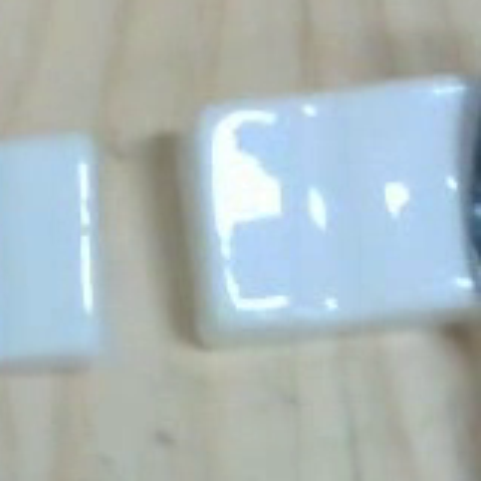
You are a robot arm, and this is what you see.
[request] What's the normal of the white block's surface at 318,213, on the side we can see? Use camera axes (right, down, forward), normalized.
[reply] x=0.12, y=-0.17, z=-0.98
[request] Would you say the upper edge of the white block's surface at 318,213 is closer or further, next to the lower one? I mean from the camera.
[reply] Further
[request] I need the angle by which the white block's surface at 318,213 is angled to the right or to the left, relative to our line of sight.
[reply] 9° to the right
